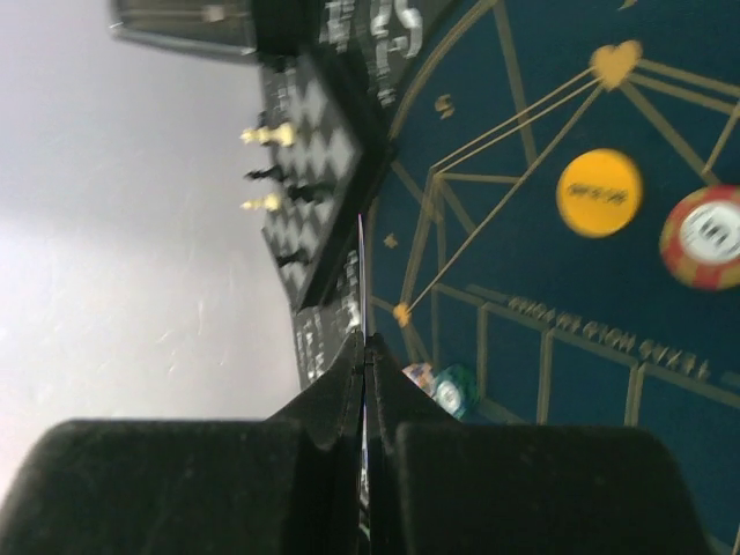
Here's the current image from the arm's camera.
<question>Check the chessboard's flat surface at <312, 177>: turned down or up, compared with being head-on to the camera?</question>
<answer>down</answer>
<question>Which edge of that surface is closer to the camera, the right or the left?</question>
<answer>right</answer>
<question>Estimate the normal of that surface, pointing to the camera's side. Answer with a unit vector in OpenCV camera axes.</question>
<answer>(-0.86, 0.19, -0.48)</answer>
